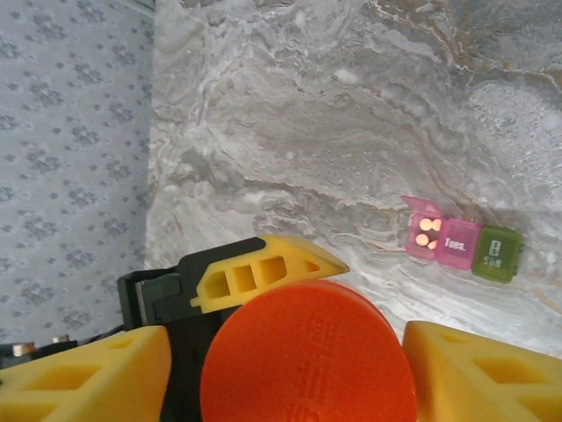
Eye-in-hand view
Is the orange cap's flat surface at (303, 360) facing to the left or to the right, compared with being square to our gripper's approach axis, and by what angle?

14° left

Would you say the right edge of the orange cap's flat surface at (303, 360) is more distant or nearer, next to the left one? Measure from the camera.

nearer

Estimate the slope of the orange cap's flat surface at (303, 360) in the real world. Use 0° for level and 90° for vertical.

29°

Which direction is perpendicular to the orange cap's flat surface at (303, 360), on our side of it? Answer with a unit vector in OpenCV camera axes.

(-0.22, -0.14, -0.97)

